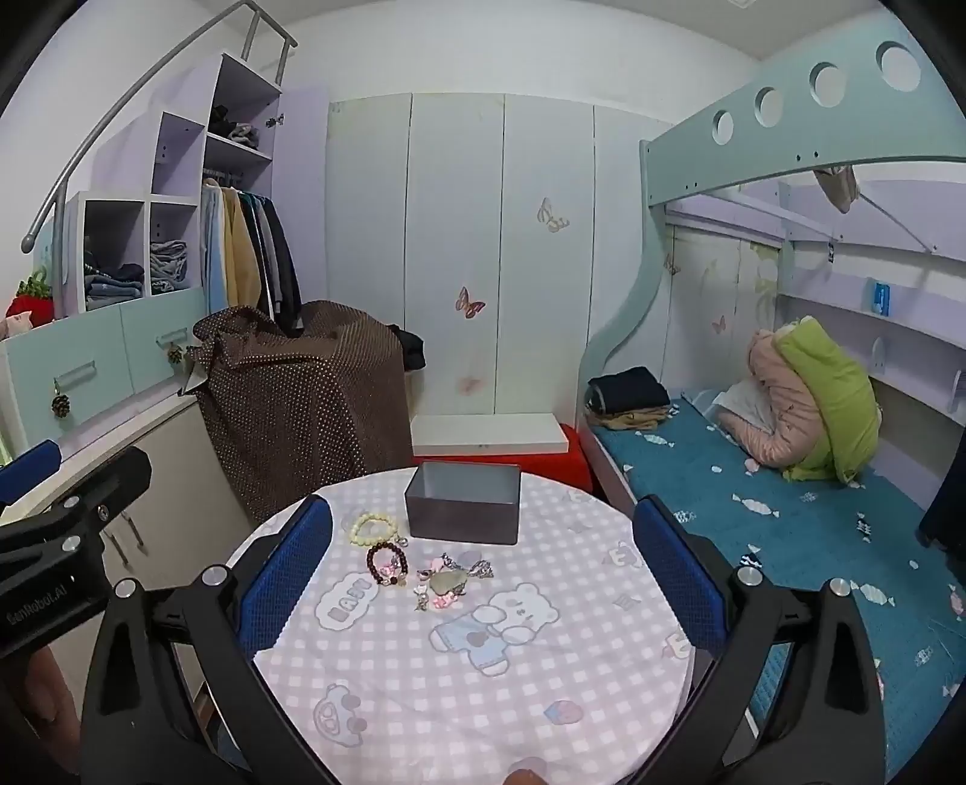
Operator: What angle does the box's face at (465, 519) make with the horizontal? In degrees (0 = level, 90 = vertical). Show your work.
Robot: Normal (right, down, forward): x=-0.11, y=0.31, z=-0.94
Up: x=-0.01, y=-0.94, z=-0.33
Result: 89°
